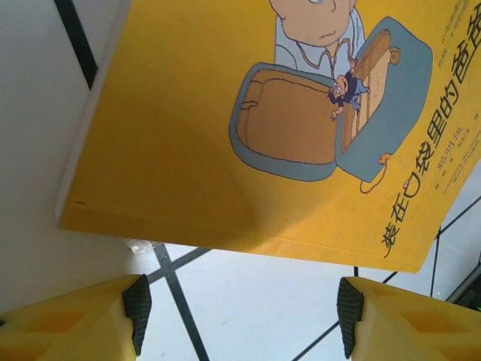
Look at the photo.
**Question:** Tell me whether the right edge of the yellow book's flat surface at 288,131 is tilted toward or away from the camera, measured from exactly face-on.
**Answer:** Away.

